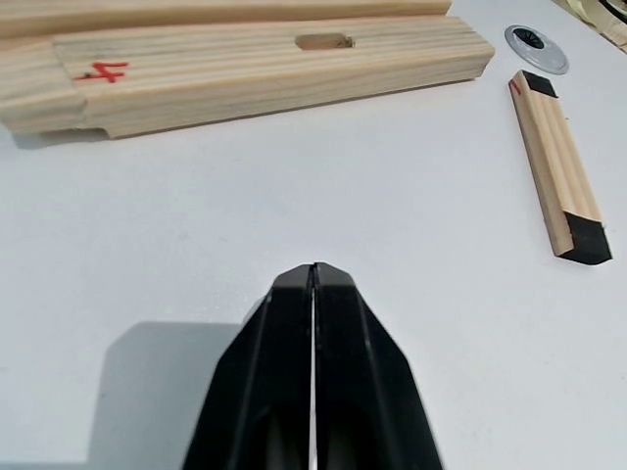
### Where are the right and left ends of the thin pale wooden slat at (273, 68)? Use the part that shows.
(495, 43) and (38, 98)

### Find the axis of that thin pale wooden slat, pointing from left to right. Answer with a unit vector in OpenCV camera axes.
(0.88, -0.30, 0.37)

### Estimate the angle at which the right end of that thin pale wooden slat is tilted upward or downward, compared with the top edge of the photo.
up by 7 degrees

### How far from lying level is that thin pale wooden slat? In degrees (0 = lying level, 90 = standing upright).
0 degrees

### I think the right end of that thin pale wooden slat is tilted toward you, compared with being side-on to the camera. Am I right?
no

